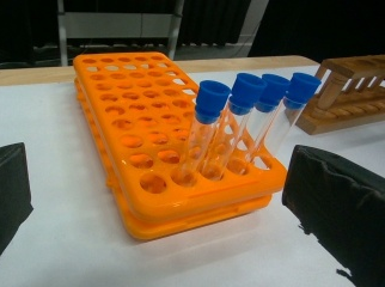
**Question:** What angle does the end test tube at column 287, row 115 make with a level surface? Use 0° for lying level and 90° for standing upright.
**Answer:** 85°

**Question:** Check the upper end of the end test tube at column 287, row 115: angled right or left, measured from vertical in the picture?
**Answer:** Right

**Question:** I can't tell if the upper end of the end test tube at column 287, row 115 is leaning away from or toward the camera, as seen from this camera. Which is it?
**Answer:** Toward the camera

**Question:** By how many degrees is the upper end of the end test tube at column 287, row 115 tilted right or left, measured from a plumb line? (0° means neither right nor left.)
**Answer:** 1° right

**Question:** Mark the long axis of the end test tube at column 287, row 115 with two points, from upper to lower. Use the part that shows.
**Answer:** column 311, row 75 and column 265, row 151

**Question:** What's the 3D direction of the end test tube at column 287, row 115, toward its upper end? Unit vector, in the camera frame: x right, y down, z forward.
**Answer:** [0.22, -0.72, -0.66]

